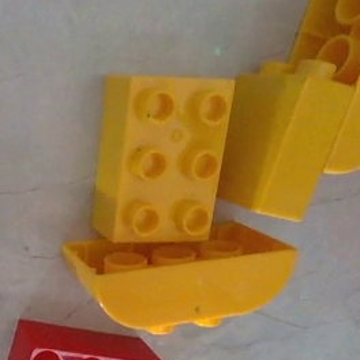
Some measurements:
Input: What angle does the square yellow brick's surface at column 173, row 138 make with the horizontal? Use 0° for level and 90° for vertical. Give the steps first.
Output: Normal (right, down, forward): [0.44, 0.17, -0.88]
Up: [0.48, 0.20, -0.85]
Result: 3°
